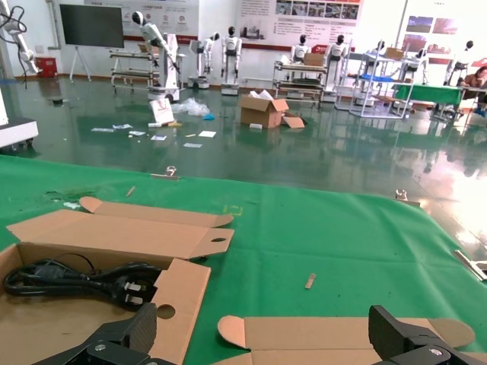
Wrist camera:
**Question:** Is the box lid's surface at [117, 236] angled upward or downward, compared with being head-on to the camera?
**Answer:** Upward

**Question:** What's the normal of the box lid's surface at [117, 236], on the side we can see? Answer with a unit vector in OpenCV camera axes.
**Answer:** x=0.11, y=-0.99, z=-0.10

